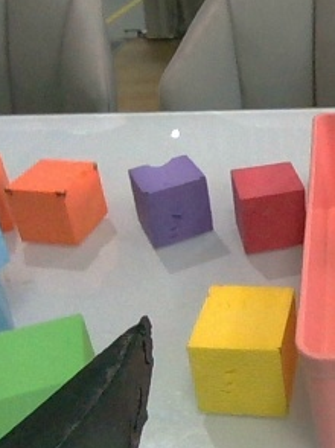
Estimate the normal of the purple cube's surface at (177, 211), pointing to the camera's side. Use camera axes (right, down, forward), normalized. x=0.28, y=0.50, z=-0.82
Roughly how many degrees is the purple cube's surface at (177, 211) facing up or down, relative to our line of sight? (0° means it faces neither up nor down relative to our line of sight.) down by 30°
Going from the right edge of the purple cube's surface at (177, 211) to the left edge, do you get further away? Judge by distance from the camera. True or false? false
